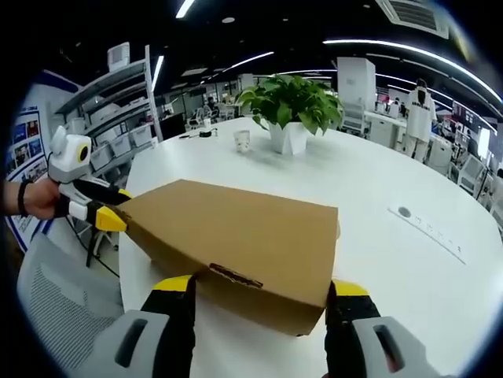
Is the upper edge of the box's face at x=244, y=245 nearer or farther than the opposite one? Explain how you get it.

Normal (right, down, forward): [-0.04, -0.92, -0.39]
Result: farther

